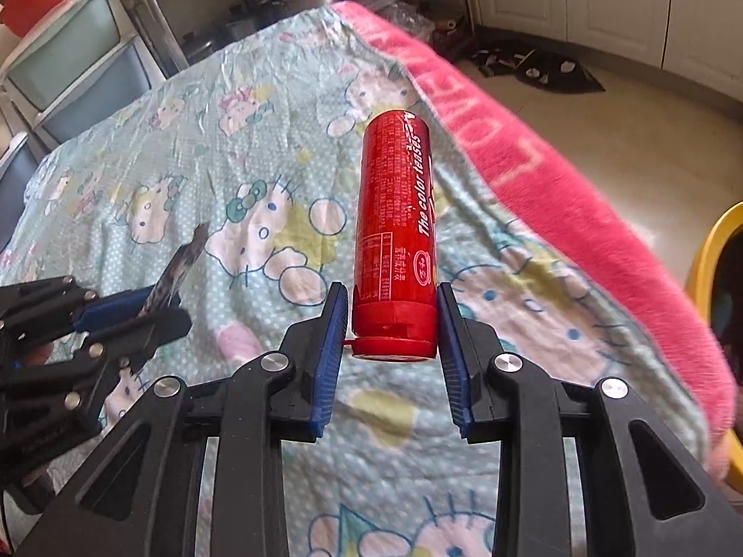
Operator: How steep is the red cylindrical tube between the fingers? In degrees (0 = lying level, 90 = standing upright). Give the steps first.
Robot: Ends: upper (395,109); lower (397,361)
Axis, lower to upper (right, down, forward): (0.02, -0.96, 0.28)
Up: (-0.26, -0.48, -0.84)
Result: 13°
